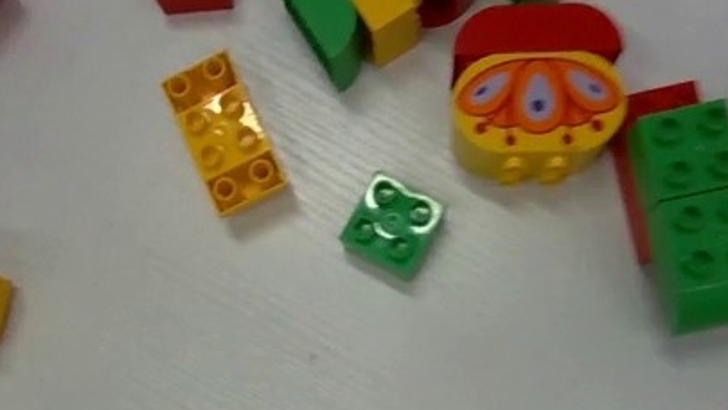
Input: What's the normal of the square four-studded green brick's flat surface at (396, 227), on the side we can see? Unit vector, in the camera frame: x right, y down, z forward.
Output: x=-0.09, y=-0.24, z=-0.97
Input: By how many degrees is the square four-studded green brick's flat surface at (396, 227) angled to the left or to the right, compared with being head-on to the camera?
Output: 3 degrees left
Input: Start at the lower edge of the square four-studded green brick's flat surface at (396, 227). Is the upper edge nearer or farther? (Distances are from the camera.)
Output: farther
